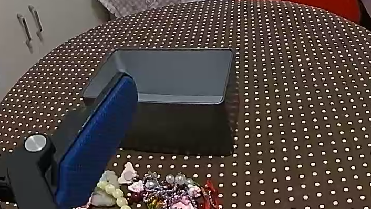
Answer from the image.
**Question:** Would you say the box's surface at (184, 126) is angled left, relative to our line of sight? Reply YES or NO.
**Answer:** YES

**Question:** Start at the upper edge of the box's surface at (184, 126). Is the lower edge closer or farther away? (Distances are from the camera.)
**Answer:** farther away

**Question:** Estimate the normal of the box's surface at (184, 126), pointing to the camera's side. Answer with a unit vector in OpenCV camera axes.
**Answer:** (-0.20, 0.64, -0.74)

